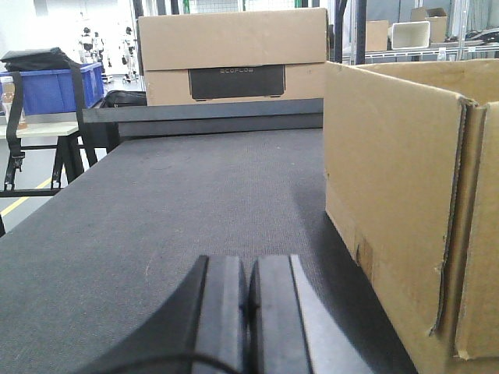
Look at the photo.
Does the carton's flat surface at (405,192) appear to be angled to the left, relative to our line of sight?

Yes

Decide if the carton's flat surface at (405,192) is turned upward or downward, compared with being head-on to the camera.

Downward

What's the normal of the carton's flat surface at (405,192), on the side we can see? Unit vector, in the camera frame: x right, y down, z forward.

[-1.00, 0.10, -0.02]

